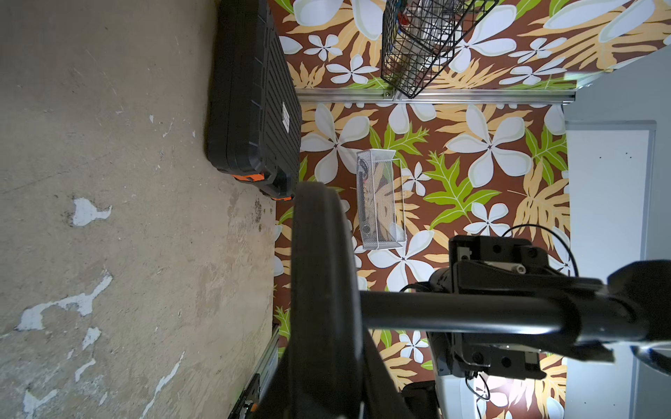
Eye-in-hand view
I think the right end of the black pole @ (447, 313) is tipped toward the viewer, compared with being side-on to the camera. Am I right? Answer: No.
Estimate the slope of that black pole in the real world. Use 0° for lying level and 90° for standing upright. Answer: 80 degrees.
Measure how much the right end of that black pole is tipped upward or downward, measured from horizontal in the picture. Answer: Down by 3 degrees.
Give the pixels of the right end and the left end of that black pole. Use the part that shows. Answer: (565, 319) and (360, 308)
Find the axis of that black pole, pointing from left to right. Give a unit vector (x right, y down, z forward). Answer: [0.98, 0.10, 0.14]
